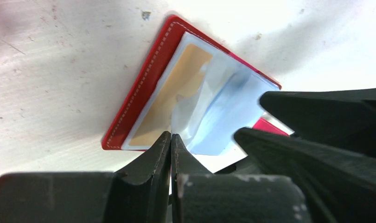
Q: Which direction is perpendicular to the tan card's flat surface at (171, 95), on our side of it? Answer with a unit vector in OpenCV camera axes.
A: [0.47, 0.61, -0.64]
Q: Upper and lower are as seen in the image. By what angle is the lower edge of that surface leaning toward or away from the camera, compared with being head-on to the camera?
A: 38° away from the camera.
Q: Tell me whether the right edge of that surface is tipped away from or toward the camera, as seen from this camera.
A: Away from the camera.
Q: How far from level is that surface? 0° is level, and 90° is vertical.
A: 1°.
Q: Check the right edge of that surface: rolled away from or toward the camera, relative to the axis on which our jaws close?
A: Away from the camera.
